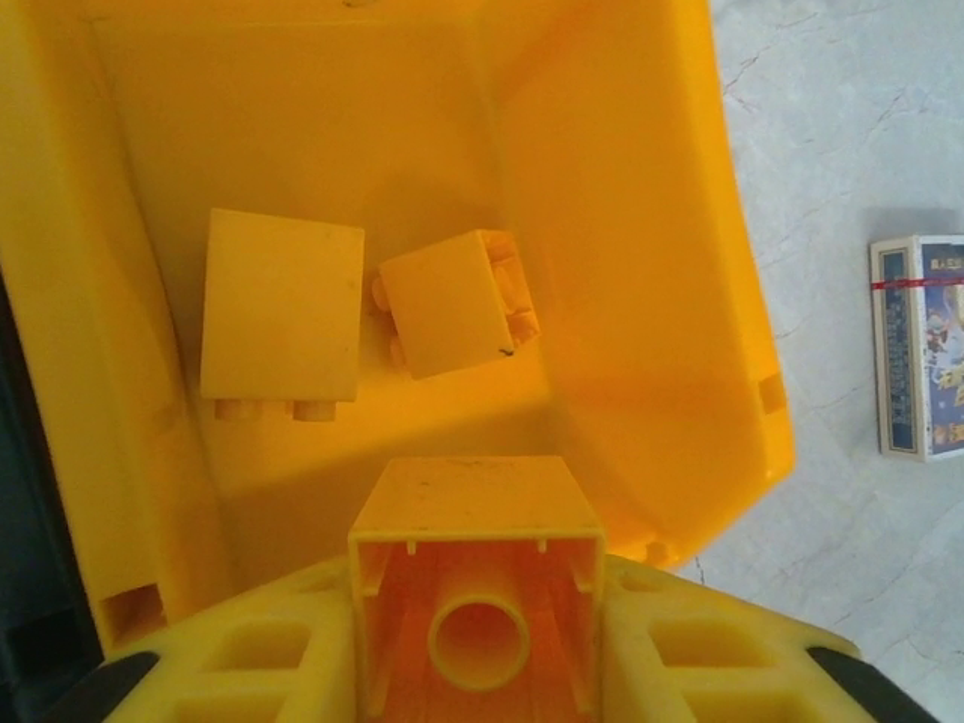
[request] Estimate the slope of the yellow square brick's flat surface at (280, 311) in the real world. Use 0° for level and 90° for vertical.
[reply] 2°
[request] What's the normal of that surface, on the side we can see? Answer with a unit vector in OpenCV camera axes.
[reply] x=0.38, y=-0.01, z=-0.93
